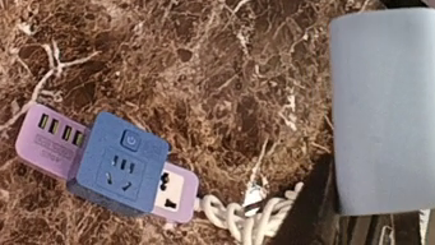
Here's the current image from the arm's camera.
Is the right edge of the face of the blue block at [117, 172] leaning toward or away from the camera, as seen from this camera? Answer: Away
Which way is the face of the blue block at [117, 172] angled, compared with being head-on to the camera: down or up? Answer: Up
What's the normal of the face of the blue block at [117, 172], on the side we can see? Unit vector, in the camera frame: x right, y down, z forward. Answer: [0.41, -0.26, -0.87]
